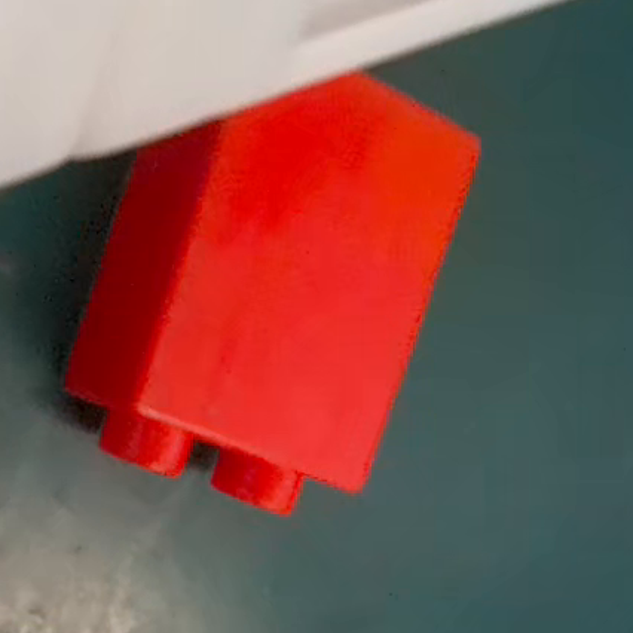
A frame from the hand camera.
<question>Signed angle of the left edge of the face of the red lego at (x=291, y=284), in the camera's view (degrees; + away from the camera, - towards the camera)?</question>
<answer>-39</answer>
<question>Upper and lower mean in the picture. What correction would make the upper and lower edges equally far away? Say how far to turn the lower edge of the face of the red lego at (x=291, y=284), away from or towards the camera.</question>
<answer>Turn it 10 deg towards the camera</answer>
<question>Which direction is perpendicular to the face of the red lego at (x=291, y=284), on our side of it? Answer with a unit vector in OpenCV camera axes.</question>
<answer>[0.64, 0.16, -0.75]</answer>
